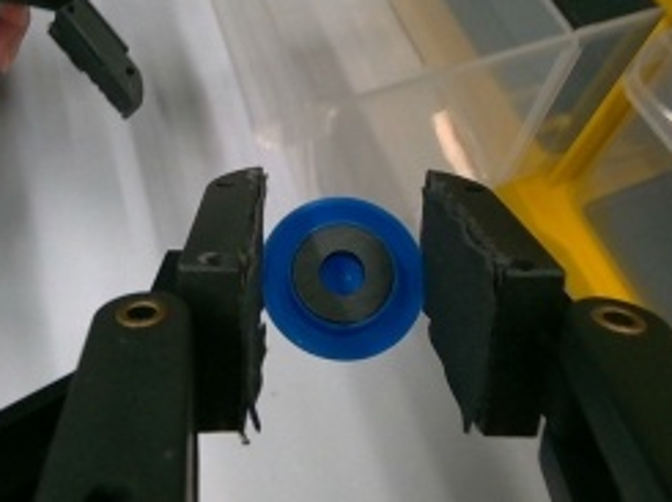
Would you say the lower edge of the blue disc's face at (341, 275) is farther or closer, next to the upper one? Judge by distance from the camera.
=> Closer.
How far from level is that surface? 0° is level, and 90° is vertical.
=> 7°.
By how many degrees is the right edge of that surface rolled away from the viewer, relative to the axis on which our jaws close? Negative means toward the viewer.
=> -1
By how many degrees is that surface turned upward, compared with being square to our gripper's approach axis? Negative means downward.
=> 40
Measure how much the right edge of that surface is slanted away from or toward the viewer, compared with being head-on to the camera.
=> Away from the viewer by 5°.
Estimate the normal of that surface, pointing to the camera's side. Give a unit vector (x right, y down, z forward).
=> [0.08, -0.26, -0.96]
